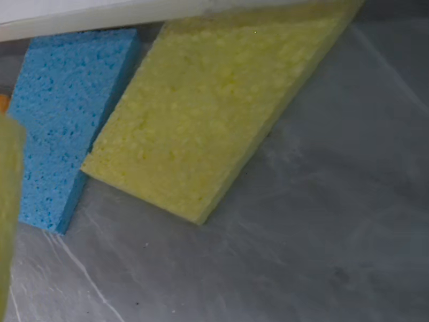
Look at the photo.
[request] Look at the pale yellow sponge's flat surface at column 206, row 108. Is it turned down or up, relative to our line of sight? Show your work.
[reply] Normal (right, down, forward): [-0.11, -0.35, -0.93]
Result: Up.
